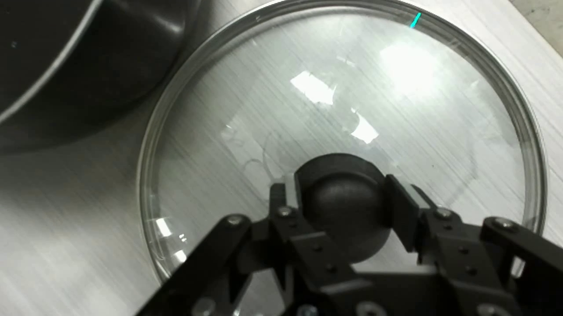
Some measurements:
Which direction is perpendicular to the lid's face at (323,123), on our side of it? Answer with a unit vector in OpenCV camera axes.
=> x=-0.10, y=0.10, z=-0.99
